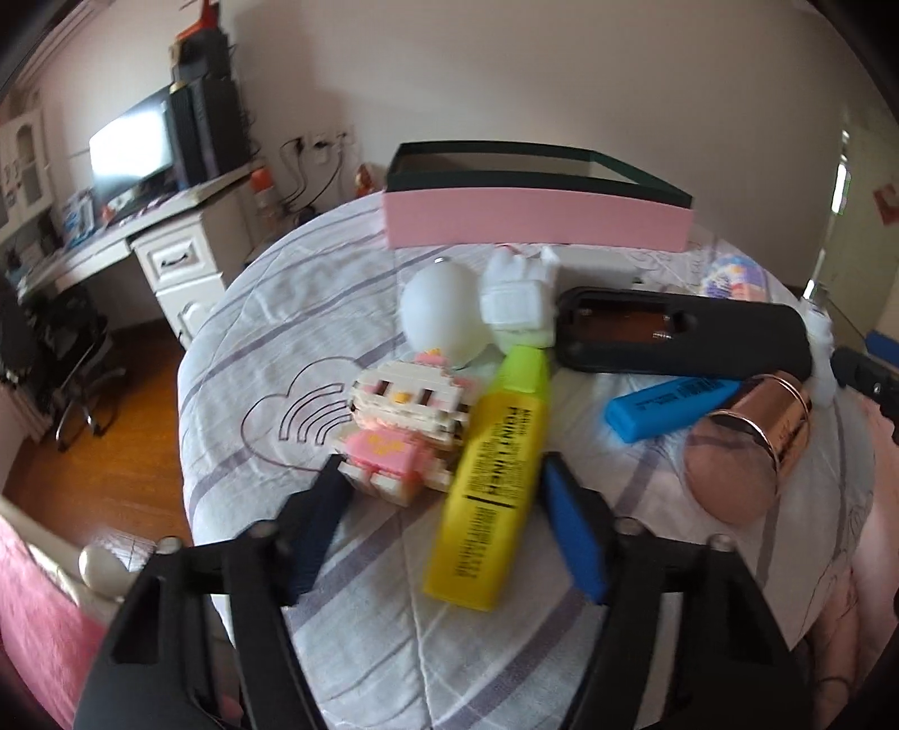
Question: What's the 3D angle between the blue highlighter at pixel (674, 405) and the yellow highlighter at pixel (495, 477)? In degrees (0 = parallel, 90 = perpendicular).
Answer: 63 degrees

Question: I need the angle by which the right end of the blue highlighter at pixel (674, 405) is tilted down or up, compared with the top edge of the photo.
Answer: Up by 18 degrees

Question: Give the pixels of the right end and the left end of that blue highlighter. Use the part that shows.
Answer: (741, 381) and (606, 426)

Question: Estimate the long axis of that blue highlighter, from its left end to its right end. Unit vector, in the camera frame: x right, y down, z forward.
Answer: x=0.98, y=-0.18, z=0.05

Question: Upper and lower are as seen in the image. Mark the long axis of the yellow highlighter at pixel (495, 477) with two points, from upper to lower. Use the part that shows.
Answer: (526, 346) and (455, 604)

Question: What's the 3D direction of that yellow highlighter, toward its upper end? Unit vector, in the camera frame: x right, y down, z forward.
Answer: x=0.30, y=-0.72, z=0.63

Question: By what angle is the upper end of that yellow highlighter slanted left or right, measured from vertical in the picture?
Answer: Right by 15 degrees

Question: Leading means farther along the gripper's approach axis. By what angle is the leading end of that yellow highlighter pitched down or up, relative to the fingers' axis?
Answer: Up by 35 degrees

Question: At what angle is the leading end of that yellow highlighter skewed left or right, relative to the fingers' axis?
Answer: Right by 22 degrees

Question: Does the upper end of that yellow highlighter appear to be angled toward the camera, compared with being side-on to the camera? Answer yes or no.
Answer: No

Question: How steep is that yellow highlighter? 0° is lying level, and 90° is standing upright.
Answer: 6 degrees

